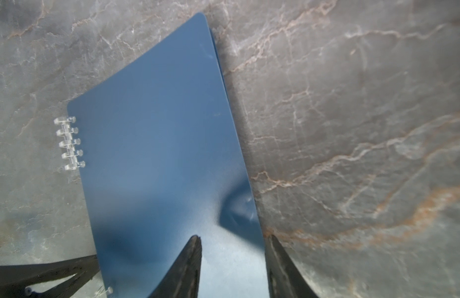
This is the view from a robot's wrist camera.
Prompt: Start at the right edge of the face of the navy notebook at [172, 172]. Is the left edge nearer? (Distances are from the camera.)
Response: No.

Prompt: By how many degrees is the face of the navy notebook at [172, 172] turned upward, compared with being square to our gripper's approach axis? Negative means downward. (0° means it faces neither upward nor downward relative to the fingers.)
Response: 22

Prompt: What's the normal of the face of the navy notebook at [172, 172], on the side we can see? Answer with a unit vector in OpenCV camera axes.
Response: [-0.35, 0.08, -0.93]

